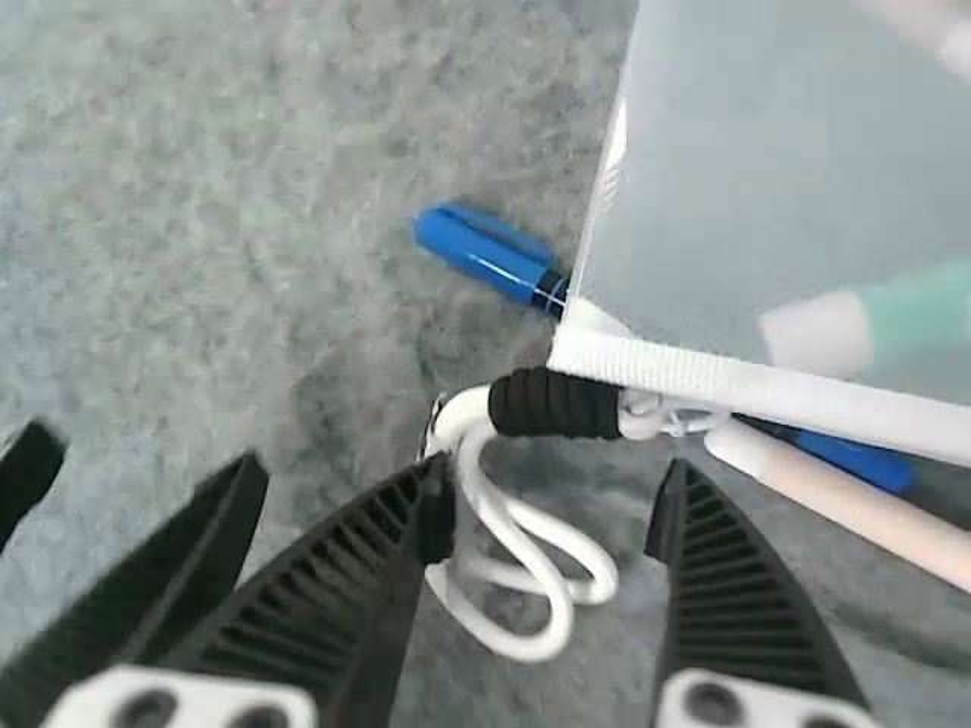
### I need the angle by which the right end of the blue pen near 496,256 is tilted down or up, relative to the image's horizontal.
down by 30°

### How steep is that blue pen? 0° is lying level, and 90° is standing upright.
1°

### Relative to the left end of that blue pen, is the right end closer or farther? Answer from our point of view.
closer

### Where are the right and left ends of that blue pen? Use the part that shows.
570,299 and 420,212

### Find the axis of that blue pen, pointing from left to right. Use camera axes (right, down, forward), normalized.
x=0.80, y=0.51, z=-0.32

